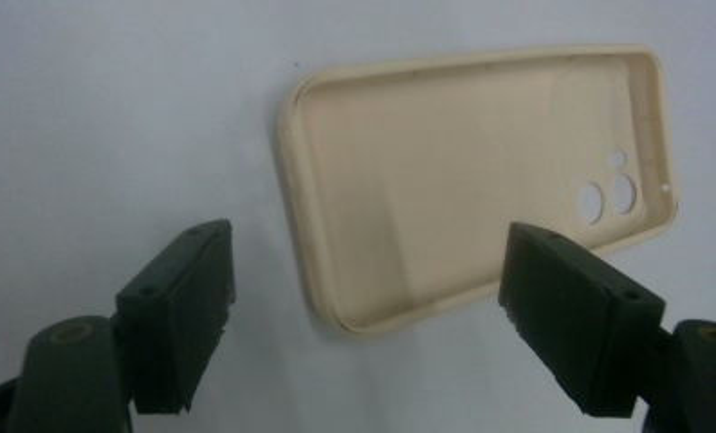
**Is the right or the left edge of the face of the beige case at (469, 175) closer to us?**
The left edge

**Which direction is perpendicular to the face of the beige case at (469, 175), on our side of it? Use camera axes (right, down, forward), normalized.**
(0.41, 0.04, -0.91)

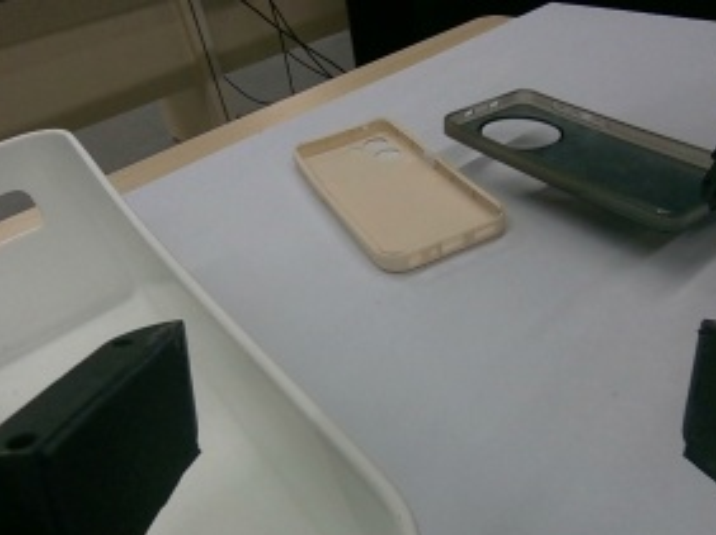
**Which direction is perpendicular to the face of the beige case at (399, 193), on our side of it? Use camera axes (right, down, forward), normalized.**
(-0.15, -0.78, -0.61)

